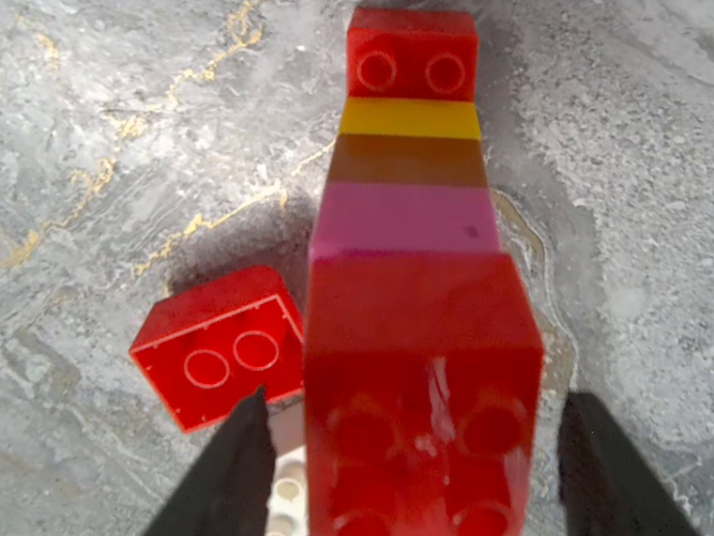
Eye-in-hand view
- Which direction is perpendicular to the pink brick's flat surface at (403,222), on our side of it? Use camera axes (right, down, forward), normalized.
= (0.01, -0.78, -0.63)
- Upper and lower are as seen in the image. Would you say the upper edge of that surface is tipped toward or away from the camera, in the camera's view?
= away from the camera
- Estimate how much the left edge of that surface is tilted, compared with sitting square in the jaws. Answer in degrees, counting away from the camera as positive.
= -3
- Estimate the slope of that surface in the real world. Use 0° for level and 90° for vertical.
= 88°
